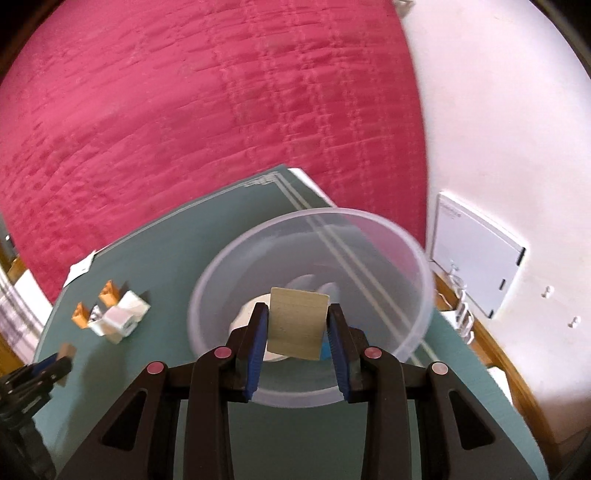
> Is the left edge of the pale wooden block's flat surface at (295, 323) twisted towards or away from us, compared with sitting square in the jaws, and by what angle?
away by 7 deg
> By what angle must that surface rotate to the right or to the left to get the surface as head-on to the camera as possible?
turn it right by 8 deg
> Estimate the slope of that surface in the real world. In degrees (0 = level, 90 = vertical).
56 deg
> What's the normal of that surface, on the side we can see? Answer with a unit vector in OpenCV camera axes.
(-0.12, 0.06, -0.99)
